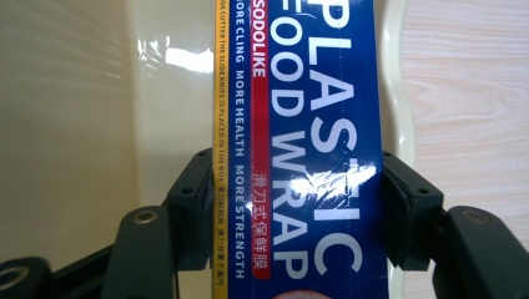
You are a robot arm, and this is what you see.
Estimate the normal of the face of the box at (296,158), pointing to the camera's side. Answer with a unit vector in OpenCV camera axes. (0.07, -0.10, -0.99)
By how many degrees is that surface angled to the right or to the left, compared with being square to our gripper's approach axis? To the right by 4 degrees
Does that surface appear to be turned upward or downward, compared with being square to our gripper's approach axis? Upward
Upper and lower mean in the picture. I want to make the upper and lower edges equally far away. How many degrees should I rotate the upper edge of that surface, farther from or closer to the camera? Turn it closer to the camera by 4 degrees
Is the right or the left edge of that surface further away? The right edge
